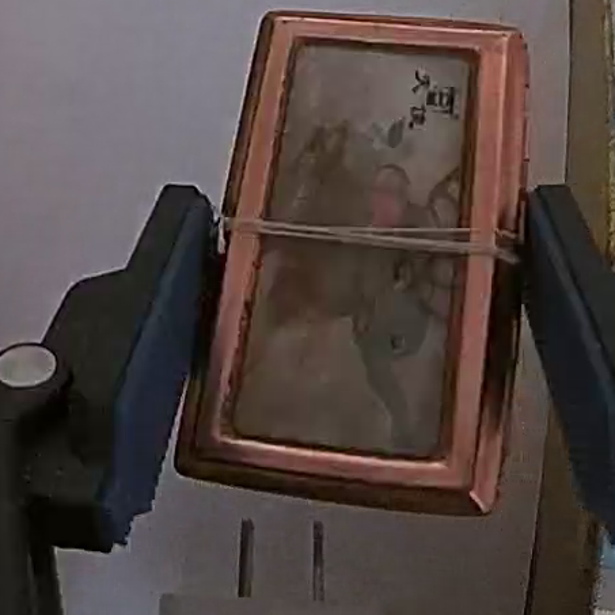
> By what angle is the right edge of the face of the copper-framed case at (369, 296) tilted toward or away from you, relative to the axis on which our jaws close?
7° toward
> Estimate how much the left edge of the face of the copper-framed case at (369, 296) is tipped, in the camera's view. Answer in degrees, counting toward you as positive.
-6
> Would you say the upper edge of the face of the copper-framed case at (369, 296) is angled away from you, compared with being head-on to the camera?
yes
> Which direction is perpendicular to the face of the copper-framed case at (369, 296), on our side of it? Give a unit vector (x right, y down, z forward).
x=-0.17, y=-0.21, z=-0.96
